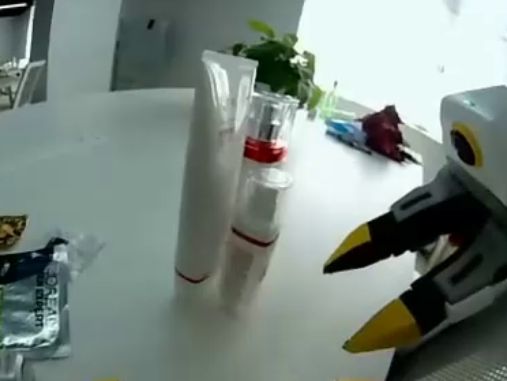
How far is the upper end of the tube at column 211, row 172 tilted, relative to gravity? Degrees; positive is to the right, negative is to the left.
-1

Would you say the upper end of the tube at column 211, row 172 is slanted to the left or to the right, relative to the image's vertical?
to the right

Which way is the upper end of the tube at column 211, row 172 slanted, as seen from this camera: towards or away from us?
towards us

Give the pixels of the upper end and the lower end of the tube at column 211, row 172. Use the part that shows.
column 233, row 54 and column 193, row 292

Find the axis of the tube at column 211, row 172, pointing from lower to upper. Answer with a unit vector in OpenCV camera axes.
x=0.22, y=-0.90, z=-0.37

